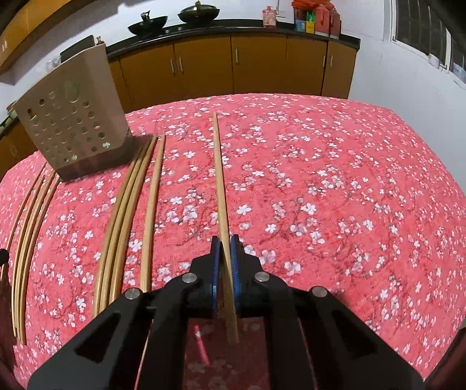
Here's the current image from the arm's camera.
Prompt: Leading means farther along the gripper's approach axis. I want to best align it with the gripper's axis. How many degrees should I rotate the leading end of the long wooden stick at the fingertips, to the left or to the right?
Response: turn it to the right by 5°

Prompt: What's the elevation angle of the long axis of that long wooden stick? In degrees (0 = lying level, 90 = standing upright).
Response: 1°

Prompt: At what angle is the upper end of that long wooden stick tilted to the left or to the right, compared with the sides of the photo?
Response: to the left by 5°

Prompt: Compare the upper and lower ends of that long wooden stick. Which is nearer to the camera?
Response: the lower end

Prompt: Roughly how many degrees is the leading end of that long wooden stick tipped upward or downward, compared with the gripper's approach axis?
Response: upward by 35°

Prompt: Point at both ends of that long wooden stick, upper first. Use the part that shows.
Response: <214, 111> and <233, 343>

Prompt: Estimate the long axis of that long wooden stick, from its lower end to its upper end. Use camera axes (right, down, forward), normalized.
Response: (-0.10, -0.77, 0.63)

